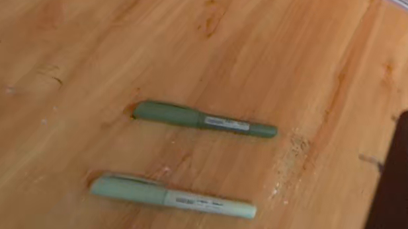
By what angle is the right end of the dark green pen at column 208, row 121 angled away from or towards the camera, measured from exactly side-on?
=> 2 deg away from the camera
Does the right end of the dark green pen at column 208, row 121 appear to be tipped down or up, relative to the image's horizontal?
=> down
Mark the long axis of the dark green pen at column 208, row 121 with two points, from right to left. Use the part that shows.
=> column 276, row 133 and column 134, row 107
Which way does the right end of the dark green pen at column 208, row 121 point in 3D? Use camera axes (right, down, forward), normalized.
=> x=0.97, y=0.26, z=0.03
